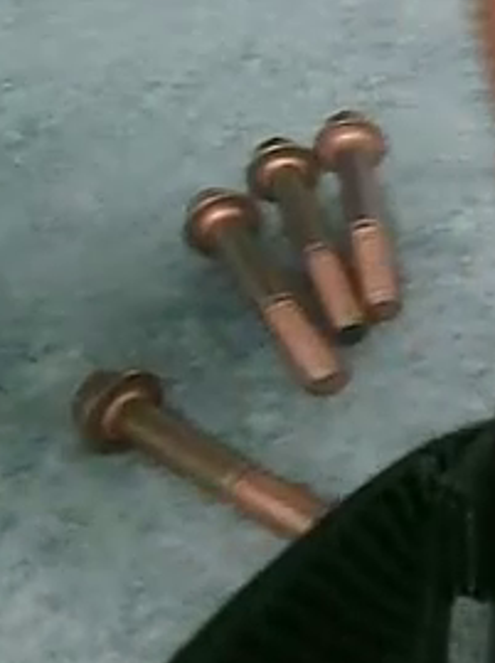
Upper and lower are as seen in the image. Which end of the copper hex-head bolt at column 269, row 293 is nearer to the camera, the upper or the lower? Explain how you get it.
Ends: lower column 335, row 391; upper column 201, row 192
Axis, upper to lower (right, down, forward): x=0.38, y=0.63, z=-0.68
Result: The lower end

